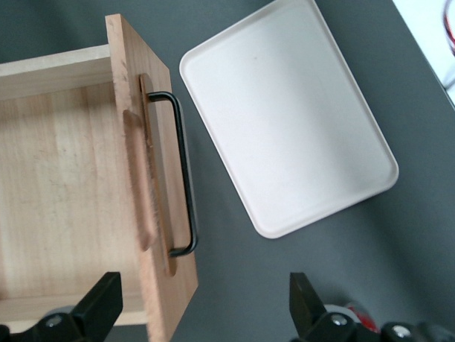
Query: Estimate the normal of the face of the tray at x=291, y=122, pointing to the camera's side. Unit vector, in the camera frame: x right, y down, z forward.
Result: [-0.11, 0.01, -0.99]
